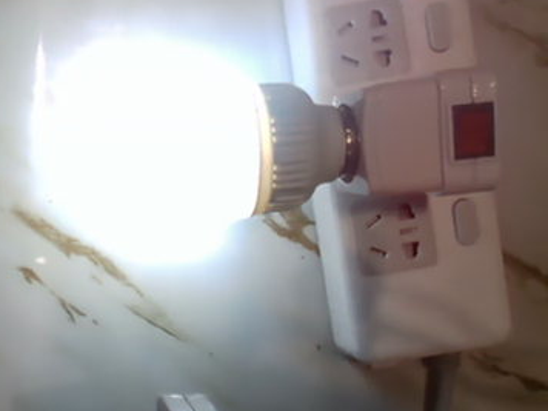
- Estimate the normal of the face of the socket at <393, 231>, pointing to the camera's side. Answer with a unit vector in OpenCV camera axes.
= x=0.25, y=0.03, z=-0.97
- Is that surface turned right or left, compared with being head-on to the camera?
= right
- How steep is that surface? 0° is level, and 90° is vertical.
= 1°
